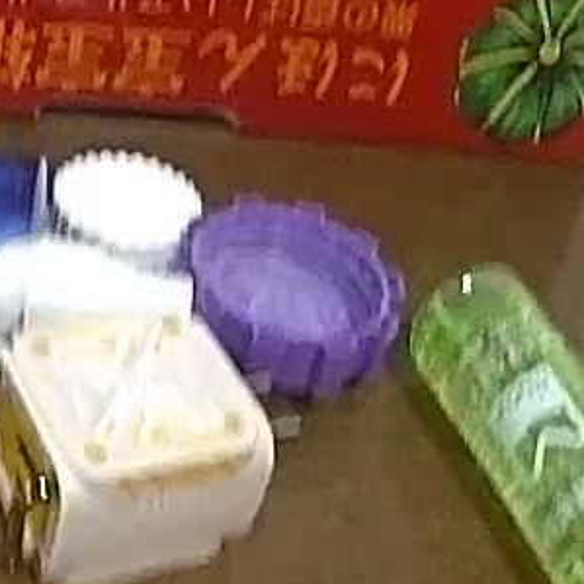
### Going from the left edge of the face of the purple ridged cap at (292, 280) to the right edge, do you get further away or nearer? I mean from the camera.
Further away.

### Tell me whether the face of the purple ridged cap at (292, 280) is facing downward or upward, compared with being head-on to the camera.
Upward.

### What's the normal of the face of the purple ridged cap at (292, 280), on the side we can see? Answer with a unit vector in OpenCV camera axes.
[0.27, -0.75, -0.60]

